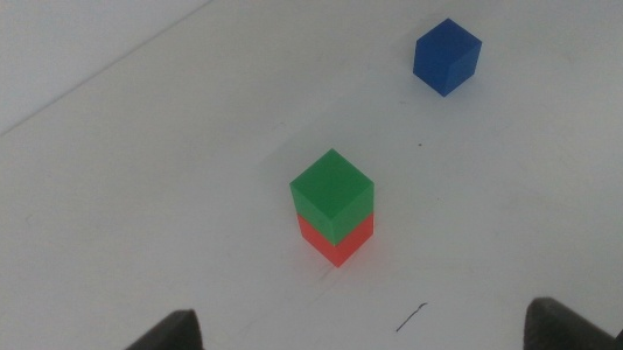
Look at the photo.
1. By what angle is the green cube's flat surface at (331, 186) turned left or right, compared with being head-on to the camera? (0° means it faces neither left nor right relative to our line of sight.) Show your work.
Normal (right, down, forward): (-0.09, -0.52, -0.85)
Result: Left by 4°.
